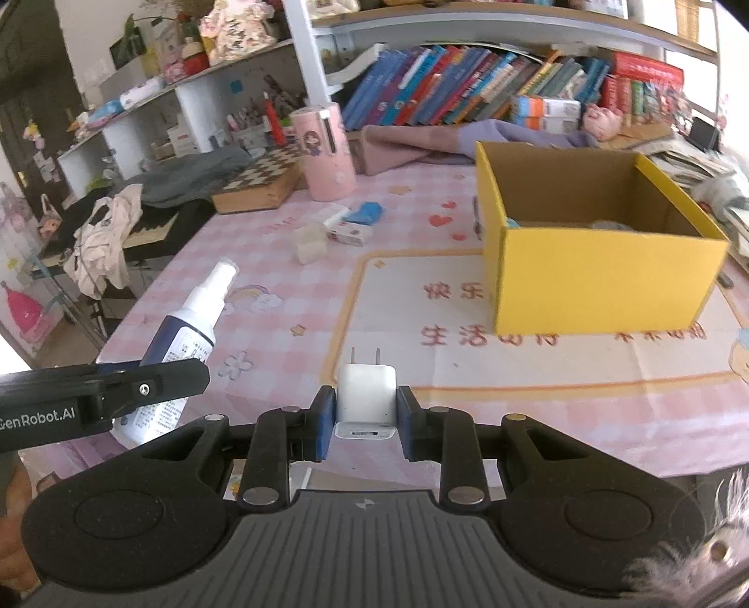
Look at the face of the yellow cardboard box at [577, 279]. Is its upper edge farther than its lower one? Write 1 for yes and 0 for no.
0
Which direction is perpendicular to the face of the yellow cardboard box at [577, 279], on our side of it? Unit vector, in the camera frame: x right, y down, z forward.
(-0.15, 0.72, -0.68)
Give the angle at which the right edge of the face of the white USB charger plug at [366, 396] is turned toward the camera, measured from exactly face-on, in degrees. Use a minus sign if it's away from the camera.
-7
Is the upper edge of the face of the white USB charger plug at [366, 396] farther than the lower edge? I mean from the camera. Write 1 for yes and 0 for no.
1
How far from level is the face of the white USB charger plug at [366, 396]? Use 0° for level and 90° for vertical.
17°.
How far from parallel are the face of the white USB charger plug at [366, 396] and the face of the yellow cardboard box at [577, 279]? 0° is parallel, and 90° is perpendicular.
88°.
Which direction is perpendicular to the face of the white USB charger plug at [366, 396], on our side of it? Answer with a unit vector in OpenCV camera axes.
(0.12, -0.69, -0.71)
